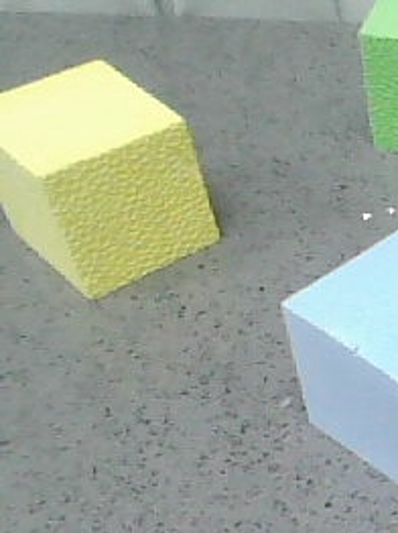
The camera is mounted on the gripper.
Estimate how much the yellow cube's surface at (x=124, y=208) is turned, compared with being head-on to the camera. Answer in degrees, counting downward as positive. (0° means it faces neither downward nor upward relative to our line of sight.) 28
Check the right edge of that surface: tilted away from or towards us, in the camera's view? Away.
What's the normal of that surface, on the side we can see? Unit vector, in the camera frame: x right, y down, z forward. x=0.52, y=0.45, z=-0.73
